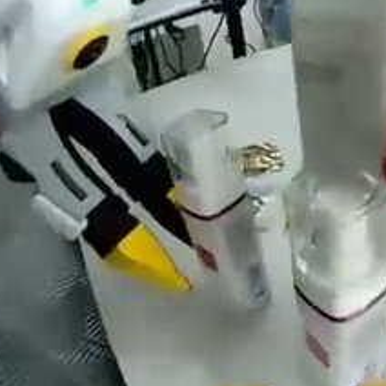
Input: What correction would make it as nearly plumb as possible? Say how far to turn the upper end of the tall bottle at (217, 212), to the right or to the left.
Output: Turn it to the right by 1°
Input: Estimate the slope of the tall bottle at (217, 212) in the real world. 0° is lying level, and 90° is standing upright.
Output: 88°
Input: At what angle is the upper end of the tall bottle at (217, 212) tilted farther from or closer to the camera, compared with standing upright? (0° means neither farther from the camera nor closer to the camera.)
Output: Closer to the camera by 1°
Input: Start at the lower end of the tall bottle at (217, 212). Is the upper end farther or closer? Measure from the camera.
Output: Closer
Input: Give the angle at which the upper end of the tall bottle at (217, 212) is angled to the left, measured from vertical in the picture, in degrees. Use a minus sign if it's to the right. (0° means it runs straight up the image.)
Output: 19
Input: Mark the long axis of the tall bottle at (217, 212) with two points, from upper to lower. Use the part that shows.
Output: (185, 113) and (253, 309)
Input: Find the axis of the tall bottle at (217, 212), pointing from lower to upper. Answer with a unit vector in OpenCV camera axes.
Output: [-0.30, -0.79, -0.53]
